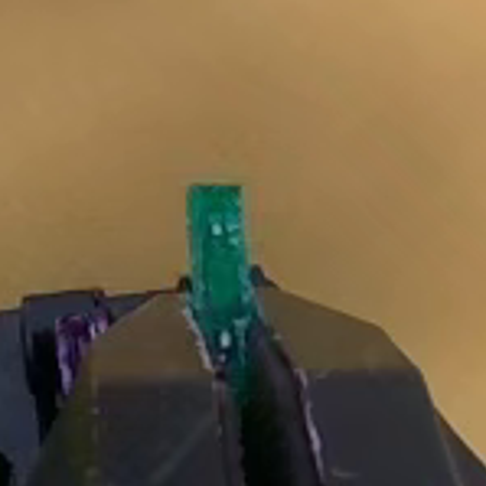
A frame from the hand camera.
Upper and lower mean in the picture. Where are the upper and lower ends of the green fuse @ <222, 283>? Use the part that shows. <215, 183> and <228, 384>
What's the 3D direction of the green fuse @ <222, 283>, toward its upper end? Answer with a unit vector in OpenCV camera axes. [-0.06, -0.67, 0.74]
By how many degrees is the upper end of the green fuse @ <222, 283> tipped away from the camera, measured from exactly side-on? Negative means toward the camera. 46
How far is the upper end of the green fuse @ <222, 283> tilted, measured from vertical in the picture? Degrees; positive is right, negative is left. -4
